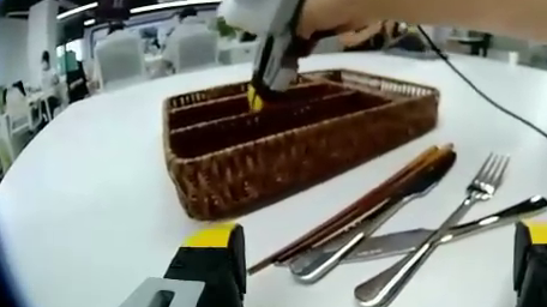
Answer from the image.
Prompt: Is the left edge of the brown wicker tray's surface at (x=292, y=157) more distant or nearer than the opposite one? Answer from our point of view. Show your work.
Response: Normal (right, down, forward): [0.40, 0.30, -0.87]
Result: Nearer

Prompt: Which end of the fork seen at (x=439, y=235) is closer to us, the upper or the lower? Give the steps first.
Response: Ends: upper (x=506, y=154); lower (x=361, y=305)
Axis, lower to upper (right, down, forward): [0.89, -0.29, 0.35]
Result: The lower end

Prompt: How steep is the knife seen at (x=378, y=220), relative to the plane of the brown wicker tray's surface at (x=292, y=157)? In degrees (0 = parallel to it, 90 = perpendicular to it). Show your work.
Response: Ends: right (x=456, y=155); left (x=295, y=277)
Axis, left to right (right, down, forward): [0.87, -0.31, 0.38]
Other normal: [0.40, 0.30, -0.87]
Result: 5°

